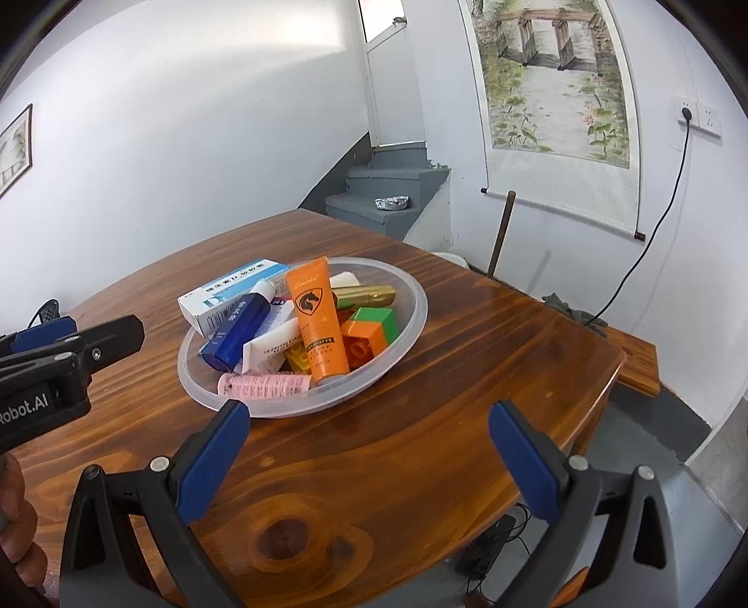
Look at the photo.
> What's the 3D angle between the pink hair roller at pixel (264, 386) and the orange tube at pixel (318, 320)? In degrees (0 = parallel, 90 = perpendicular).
79°
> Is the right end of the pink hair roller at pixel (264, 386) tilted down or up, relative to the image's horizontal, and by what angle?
3° up
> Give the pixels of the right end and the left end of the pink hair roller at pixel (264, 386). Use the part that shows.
(312, 383) and (217, 388)
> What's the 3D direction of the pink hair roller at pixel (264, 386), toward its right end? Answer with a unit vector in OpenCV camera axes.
x=0.99, y=-0.11, z=0.00
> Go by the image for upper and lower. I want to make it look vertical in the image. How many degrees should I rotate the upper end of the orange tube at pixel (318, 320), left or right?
Turn it 13° right
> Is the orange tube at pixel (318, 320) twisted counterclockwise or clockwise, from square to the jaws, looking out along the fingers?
Counterclockwise
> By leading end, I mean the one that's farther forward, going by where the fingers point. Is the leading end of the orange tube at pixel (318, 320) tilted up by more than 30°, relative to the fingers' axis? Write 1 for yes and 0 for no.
1
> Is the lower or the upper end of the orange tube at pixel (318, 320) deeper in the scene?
Upper
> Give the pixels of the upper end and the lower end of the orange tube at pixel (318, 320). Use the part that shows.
(305, 260) and (332, 380)
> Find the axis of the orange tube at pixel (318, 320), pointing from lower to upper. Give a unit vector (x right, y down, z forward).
x=-0.29, y=-0.79, z=0.53
